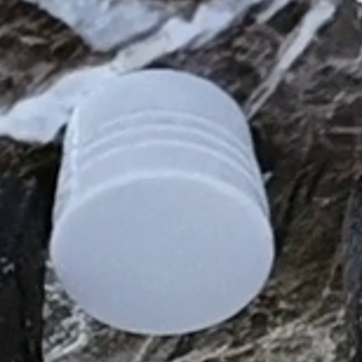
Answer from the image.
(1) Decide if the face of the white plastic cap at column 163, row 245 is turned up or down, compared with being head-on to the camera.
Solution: Down.
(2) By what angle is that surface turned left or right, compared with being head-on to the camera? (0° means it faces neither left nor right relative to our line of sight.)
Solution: 0 degrees.
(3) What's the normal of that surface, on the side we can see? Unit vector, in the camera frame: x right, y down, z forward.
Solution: [0.02, 0.53, -0.85]
